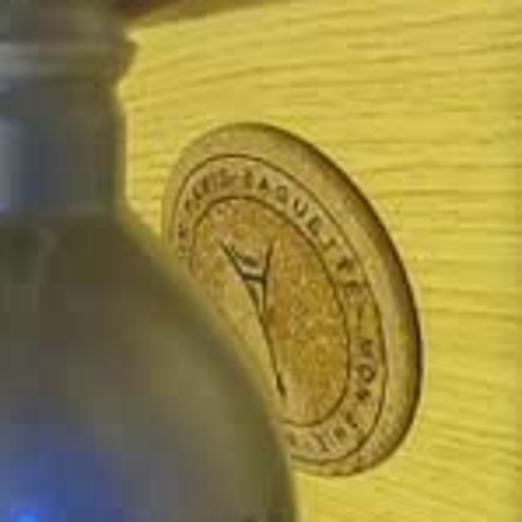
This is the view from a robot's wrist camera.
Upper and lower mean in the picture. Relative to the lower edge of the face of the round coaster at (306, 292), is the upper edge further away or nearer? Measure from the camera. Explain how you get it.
Normal (right, down, forward): [-0.75, 0.29, -0.60]
Result: nearer
